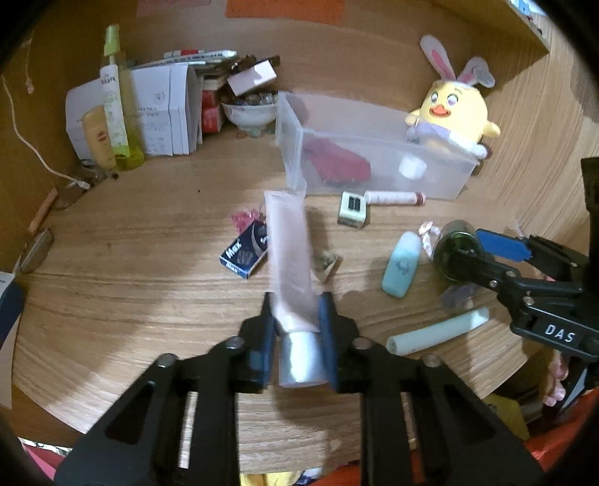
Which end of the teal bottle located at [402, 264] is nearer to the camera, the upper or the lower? The lower end
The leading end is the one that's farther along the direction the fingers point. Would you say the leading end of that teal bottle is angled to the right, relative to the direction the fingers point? Yes
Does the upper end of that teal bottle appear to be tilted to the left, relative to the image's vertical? No
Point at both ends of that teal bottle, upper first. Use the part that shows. [413, 232] and [390, 295]
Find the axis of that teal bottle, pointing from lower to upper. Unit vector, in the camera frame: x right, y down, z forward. x=0.53, y=-0.64, z=0.56
